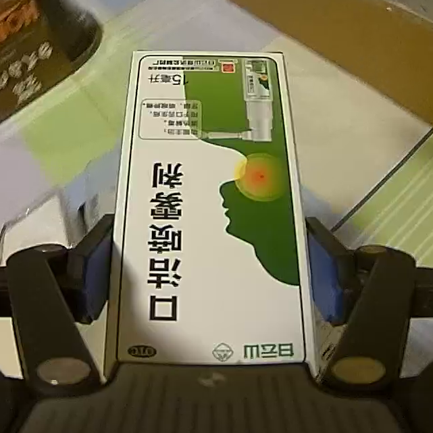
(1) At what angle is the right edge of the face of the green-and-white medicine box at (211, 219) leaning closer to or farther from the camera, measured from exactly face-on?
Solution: 2° farther.
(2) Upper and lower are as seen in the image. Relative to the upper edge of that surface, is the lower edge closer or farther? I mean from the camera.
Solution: Closer.
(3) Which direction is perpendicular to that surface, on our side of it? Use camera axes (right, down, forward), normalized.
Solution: [0.05, -0.43, -0.90]
